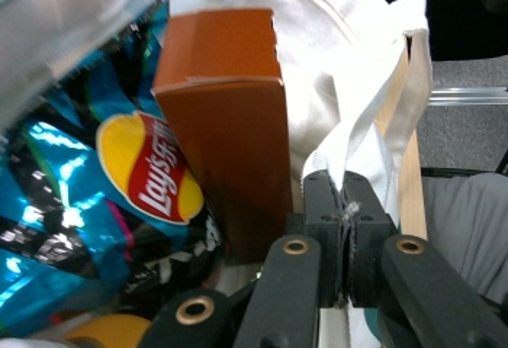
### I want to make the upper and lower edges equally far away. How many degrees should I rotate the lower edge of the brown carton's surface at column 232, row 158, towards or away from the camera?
Turn it towards the camera by 44 degrees

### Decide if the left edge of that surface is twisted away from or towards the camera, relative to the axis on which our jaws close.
Towards

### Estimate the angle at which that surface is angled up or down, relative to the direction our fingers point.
Down by 30 degrees

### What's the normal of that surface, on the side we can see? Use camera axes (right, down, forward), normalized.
x=0.03, y=0.73, z=-0.68

